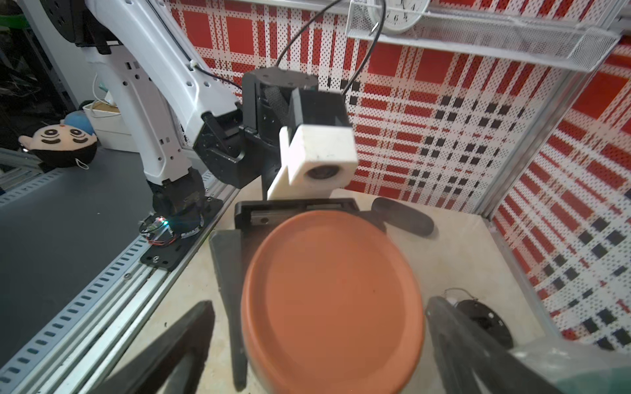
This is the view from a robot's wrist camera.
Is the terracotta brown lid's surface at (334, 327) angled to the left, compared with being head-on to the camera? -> Nope
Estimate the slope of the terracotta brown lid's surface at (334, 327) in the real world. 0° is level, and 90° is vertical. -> 3 deg
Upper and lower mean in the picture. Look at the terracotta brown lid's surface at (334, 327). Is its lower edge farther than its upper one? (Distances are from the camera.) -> Nope
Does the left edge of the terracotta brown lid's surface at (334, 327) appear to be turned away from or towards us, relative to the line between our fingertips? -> Towards
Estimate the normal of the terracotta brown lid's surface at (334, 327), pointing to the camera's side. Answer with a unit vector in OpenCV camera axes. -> x=0.15, y=-0.76, z=-0.64
